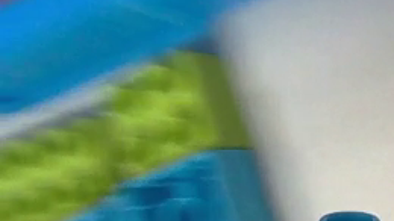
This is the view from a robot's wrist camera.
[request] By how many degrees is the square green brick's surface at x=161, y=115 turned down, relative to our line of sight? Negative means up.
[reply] 0
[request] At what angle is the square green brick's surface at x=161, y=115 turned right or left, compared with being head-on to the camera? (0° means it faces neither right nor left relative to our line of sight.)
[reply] left by 43°
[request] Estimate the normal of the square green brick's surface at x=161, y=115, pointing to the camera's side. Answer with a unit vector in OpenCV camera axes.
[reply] x=-0.64, y=-0.01, z=-0.76
